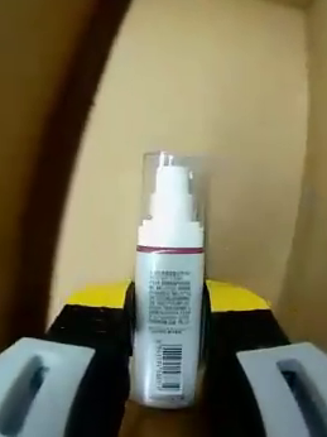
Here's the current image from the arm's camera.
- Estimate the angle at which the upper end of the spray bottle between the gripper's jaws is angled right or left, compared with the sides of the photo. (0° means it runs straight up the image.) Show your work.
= Ends: upper column 170, row 153; lower column 168, row 408
Result: Right by 1 degree
